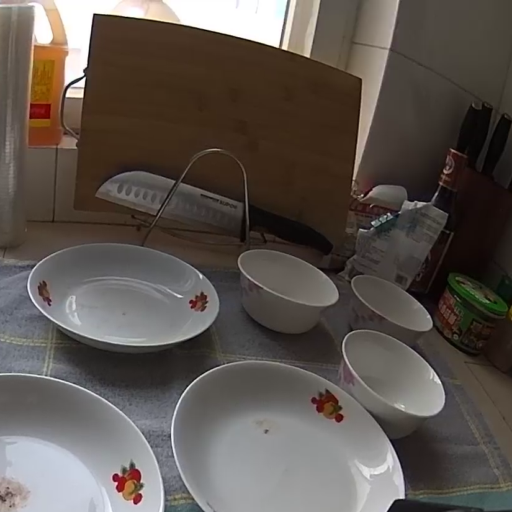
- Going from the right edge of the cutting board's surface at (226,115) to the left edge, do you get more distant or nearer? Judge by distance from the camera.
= nearer
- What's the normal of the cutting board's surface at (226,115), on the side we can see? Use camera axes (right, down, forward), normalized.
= [0.37, 0.15, -0.92]
